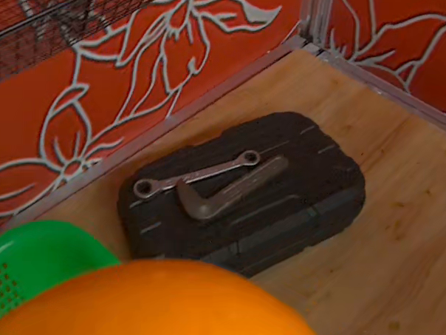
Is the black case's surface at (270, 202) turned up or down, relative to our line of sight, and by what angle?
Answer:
37 deg up.
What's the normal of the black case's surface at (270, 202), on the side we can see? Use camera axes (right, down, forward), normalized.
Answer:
x=0.05, y=-0.65, z=-0.76
